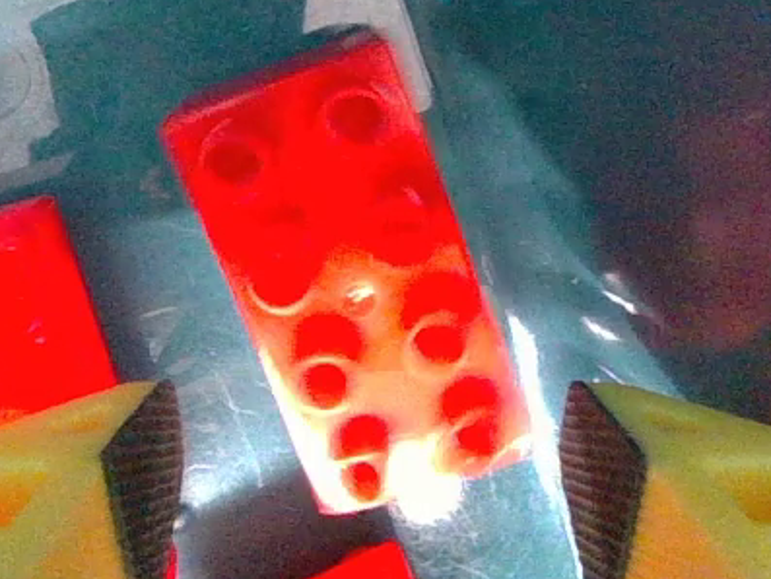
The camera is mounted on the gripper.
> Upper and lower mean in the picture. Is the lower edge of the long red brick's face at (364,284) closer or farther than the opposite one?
Farther.
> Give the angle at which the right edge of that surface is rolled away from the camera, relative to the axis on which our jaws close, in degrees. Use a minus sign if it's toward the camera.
8
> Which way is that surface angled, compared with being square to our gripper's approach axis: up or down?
Up.
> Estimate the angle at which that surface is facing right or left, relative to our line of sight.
8° right.
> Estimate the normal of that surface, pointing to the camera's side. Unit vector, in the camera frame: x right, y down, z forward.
[0.16, 0.33, -0.93]
